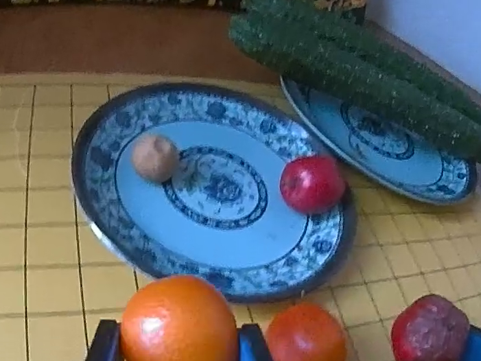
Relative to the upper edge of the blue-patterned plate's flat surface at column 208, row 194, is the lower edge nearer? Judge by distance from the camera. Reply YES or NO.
YES
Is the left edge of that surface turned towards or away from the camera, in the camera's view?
towards
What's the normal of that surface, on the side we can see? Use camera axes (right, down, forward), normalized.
(0.31, -0.67, -0.67)
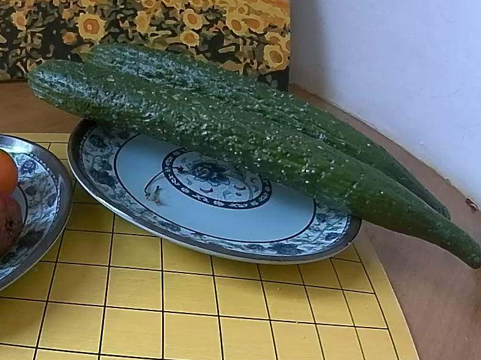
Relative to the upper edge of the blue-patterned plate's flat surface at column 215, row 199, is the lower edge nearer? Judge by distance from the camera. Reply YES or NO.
YES
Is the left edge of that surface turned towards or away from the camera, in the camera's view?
towards
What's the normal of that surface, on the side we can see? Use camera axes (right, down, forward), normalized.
(0.26, -0.83, -0.49)
